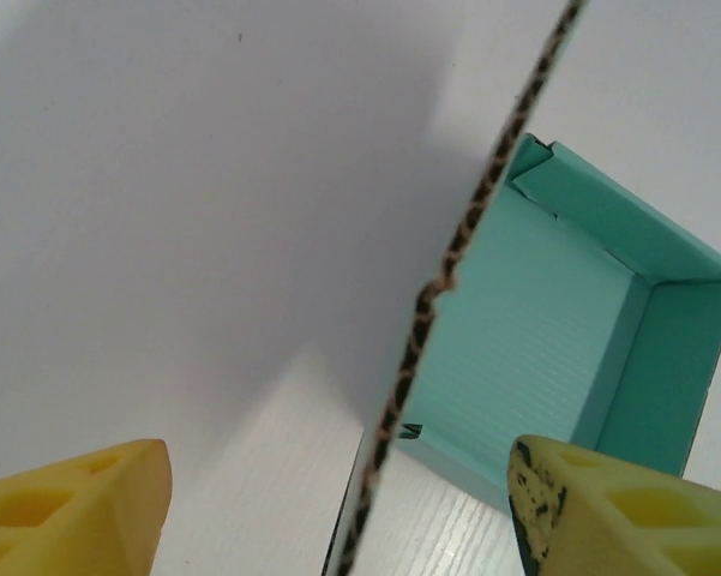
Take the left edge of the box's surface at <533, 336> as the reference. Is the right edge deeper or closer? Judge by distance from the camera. deeper
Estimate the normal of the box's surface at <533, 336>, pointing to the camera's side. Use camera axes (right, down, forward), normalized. (0.29, -0.19, -0.94)
